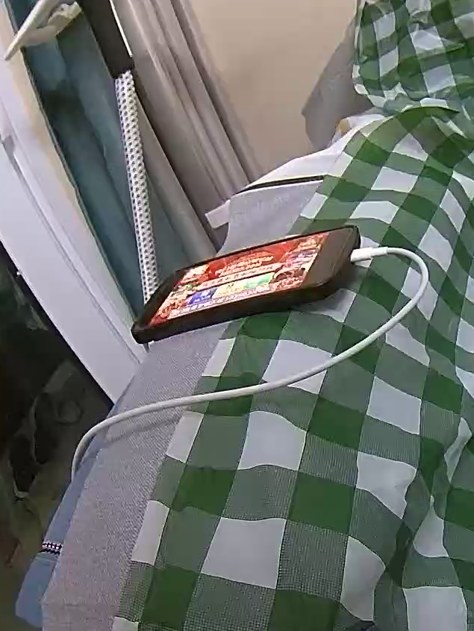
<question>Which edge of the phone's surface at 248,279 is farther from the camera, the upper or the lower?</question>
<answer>upper</answer>
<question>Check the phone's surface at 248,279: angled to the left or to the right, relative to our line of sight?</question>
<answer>left</answer>
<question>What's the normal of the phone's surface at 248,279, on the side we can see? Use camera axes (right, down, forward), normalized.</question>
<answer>x=-0.42, y=-0.79, z=-0.45</answer>
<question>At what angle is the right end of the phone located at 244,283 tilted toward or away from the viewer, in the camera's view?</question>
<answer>toward by 25°</answer>
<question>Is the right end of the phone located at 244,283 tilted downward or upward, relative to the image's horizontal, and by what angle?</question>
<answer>up by 17°</answer>
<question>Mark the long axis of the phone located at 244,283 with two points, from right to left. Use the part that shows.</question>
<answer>363,252 and 130,323</answer>
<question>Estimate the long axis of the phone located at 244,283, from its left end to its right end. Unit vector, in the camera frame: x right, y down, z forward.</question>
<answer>x=0.88, y=-0.21, z=-0.43</answer>
